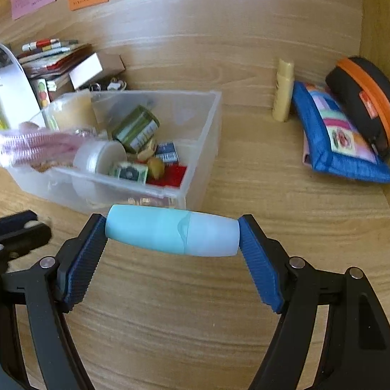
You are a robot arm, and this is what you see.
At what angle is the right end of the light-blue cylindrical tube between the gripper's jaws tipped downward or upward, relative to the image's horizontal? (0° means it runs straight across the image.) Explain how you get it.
Ends: right x=240, y=242; left x=106, y=218
Result: 10° down

